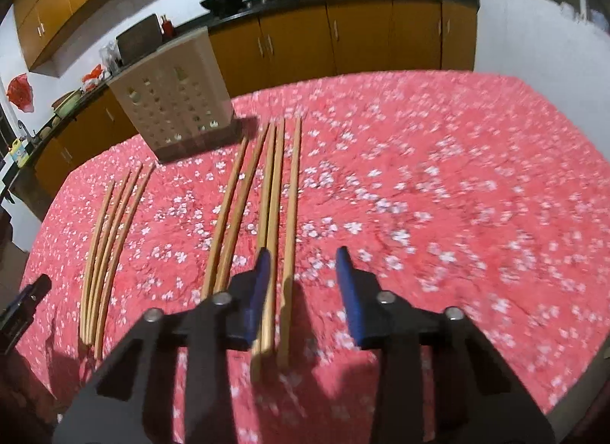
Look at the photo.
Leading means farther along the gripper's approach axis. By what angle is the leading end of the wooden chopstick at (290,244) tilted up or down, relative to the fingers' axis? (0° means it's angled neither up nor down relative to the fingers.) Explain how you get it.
Ends: upper (299,117); lower (283,368)
Axis, lower to upper (right, down, forward): x=0.02, y=-0.83, z=0.56
Fingers: x=-0.01, y=-0.36, z=0.93
Result: 35° up.
